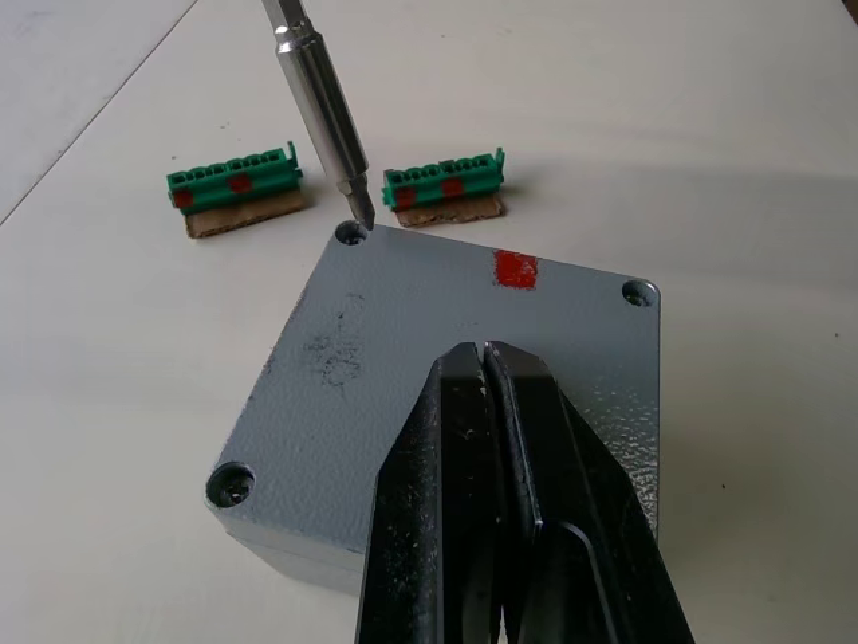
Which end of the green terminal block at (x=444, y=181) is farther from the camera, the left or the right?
The right end.

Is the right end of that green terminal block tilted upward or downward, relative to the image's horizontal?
Upward.

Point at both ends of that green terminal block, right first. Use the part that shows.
(x=507, y=171) and (x=382, y=192)

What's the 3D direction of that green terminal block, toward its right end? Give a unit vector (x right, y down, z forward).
x=0.95, y=-0.22, z=0.22

